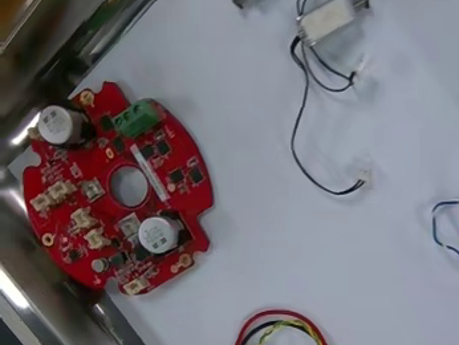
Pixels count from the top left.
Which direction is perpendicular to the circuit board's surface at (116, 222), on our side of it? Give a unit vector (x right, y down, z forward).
[-0.26, -0.01, -0.96]
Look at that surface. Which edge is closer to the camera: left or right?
Right.
